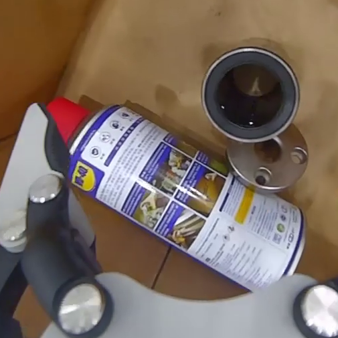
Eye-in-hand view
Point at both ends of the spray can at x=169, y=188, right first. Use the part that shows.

x=297, y=265 and x=45, y=109

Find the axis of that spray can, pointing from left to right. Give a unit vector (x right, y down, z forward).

(0.85, 0.53, -0.06)

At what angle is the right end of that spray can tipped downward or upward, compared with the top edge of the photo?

downward by 32 degrees

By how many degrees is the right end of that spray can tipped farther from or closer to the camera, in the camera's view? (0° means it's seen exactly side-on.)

closer to the camera by 2 degrees

